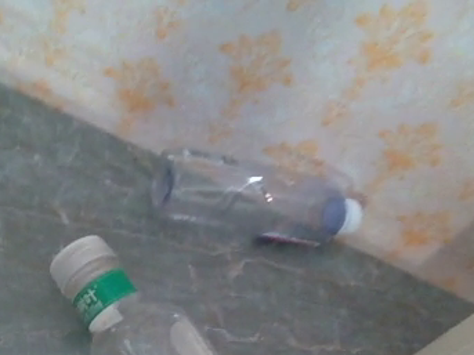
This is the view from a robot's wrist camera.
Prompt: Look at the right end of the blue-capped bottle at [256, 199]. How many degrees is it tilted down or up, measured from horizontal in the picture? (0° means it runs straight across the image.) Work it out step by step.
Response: Ends: right [360, 223]; left [153, 176]
Result: down by 13°

